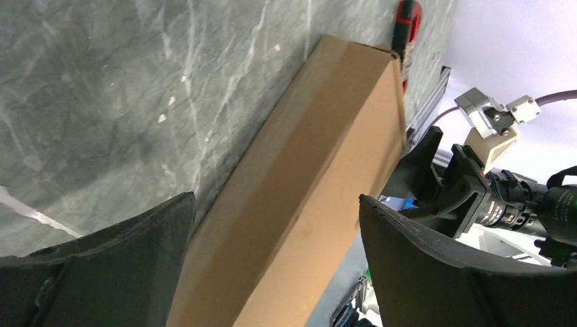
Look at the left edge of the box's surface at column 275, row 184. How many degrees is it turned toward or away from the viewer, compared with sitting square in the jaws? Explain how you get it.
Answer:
Normal (right, down, forward): (-0.35, -0.34, -0.87)
Line between the fingertips: (1.00, 0.01, 0.00)
Result: 21° away
